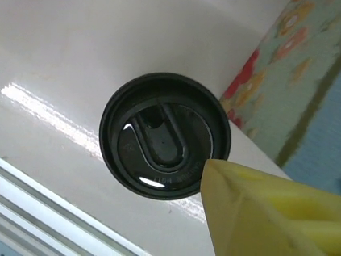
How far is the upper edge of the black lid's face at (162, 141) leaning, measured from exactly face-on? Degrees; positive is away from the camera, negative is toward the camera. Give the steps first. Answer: Normal (right, down, forward): (0.09, 0.33, -0.94)
Result: -22
